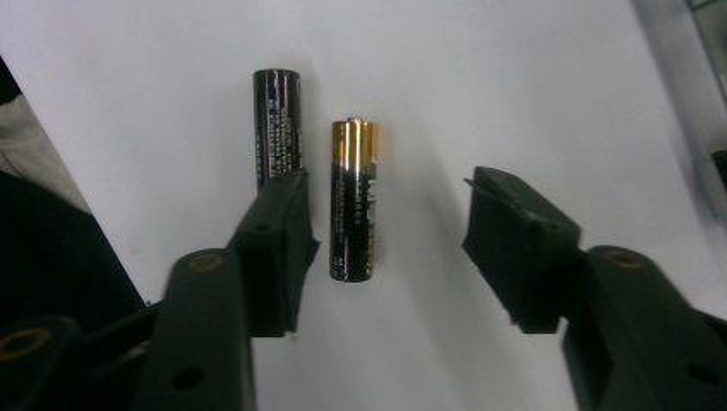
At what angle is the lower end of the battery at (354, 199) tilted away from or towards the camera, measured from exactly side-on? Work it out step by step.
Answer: Ends: lower (350, 281); upper (358, 117)
Axis, upper to lower (right, down, forward): (-0.05, 0.99, 0.14)
Result: away by 8 degrees
